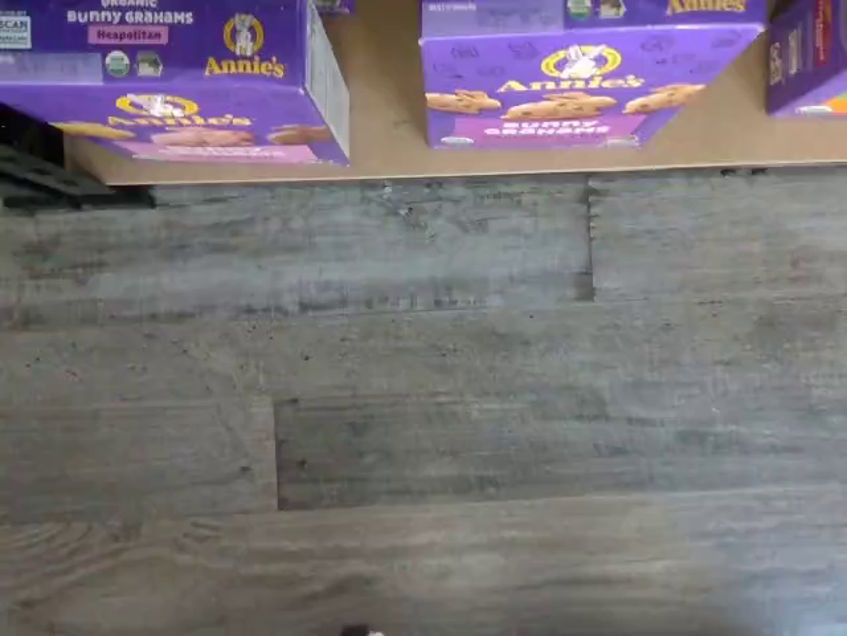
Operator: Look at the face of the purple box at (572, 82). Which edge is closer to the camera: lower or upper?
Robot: upper
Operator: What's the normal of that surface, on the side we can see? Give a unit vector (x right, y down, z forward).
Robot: (0.02, 1.00, -0.03)
